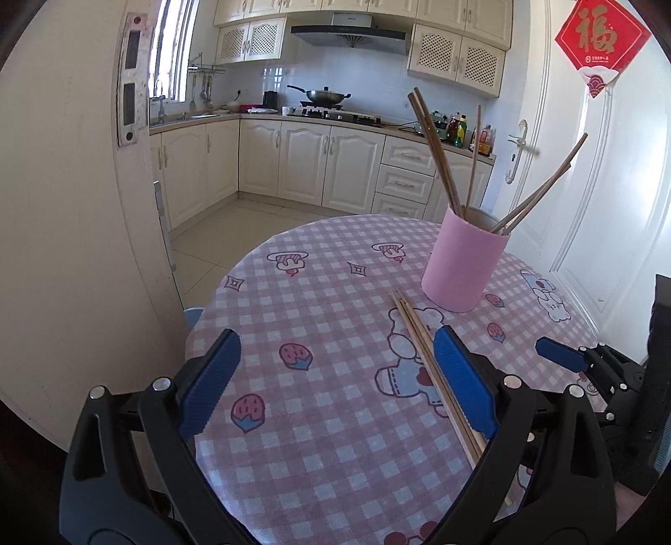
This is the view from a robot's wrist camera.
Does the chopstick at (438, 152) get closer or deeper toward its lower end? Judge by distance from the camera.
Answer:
Deeper
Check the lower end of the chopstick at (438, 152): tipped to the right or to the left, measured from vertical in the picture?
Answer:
To the right
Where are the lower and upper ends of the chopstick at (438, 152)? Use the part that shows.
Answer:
(458, 218) and (411, 89)
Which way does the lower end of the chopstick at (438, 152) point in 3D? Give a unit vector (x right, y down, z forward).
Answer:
(0.42, 0.80, 0.42)
